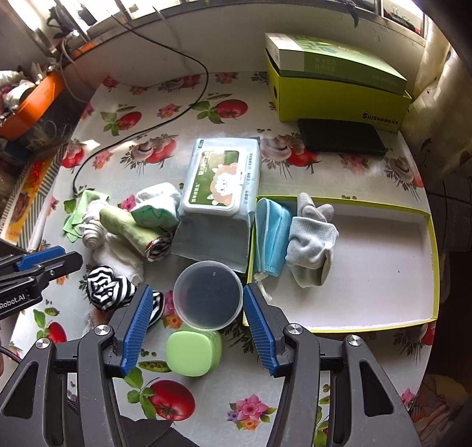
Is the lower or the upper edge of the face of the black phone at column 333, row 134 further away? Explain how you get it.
Normal (right, down, forward): (-0.12, -0.38, -0.92)
Result: Upper

